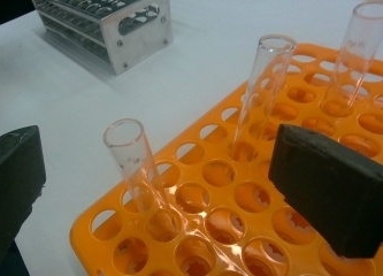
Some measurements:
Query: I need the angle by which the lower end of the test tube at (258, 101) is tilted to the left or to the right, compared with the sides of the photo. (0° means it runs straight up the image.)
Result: left by 20 degrees
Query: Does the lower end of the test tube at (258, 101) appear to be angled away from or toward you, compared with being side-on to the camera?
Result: away
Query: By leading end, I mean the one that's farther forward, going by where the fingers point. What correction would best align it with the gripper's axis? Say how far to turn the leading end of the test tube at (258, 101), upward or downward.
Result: turn it up by 60 degrees
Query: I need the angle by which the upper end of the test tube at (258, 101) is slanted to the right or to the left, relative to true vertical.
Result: right by 6 degrees
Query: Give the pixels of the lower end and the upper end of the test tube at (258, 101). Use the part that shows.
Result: (237, 160) and (282, 35)
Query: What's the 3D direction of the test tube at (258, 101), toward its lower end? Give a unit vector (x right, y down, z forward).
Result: [-0.08, 0.67, 0.74]
